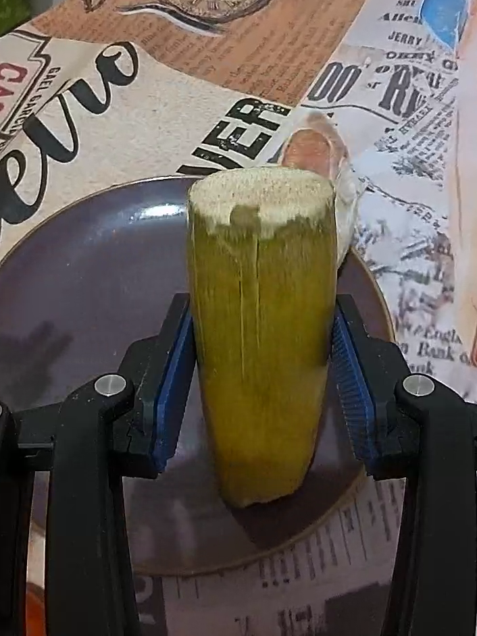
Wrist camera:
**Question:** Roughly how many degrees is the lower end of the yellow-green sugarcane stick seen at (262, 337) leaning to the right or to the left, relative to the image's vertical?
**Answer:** 0°.

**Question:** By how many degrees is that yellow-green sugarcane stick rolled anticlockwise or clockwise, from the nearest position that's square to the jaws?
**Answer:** Anticlockwise by 1°.

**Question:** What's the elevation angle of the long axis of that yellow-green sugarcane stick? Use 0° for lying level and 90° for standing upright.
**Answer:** 55°.

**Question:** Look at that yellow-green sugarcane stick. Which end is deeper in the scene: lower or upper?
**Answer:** The lower end.

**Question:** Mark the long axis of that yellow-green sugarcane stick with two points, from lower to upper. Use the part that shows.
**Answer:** (263, 506) and (261, 166)

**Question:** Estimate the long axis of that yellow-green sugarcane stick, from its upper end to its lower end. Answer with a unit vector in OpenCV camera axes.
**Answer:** (0.03, 0.87, 0.49)

